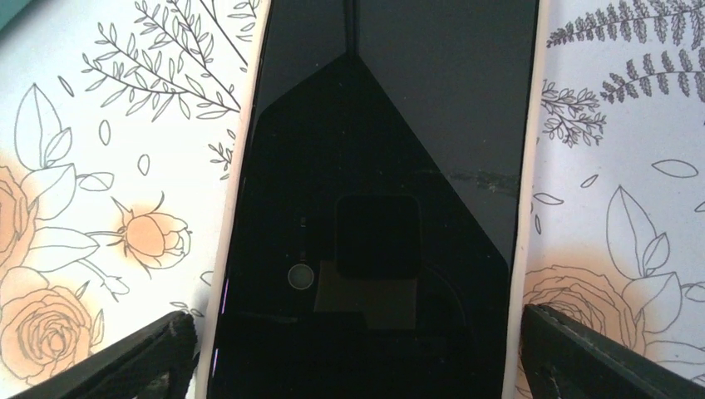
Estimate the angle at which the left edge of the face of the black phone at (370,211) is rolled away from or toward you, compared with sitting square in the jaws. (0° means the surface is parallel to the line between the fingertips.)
1° toward
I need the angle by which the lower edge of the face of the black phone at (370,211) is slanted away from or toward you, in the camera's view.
4° toward
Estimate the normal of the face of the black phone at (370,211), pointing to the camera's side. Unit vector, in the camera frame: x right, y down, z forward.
[-0.03, -0.11, -0.99]
